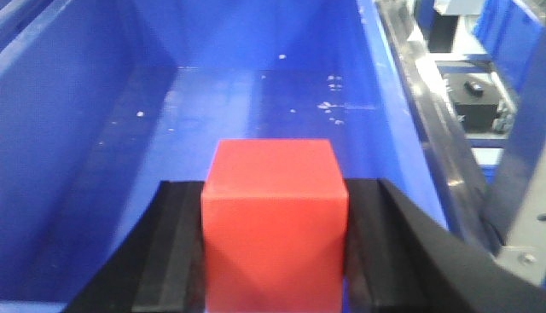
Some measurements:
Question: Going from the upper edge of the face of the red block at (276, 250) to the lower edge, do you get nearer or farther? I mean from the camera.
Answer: Farther.

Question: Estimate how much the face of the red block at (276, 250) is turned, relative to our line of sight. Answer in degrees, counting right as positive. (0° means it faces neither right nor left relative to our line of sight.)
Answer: 3

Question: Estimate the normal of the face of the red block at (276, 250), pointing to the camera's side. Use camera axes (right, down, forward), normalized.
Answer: x=0.03, y=0.45, z=-0.89

